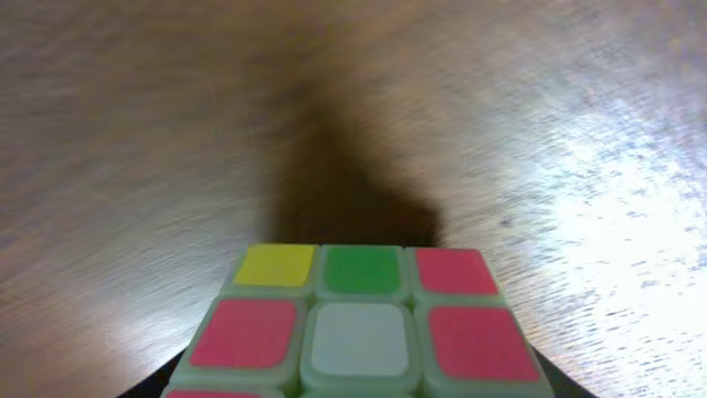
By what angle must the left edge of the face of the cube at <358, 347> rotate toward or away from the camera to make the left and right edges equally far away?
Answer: Turn it 1 degree away from the camera.
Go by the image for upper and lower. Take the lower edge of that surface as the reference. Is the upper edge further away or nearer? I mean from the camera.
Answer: Further away.
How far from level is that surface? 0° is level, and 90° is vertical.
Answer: 83 degrees.
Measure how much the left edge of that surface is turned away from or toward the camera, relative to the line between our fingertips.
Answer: 0 degrees.
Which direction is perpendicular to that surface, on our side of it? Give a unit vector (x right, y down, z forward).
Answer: x=0.00, y=-0.81, z=-0.58
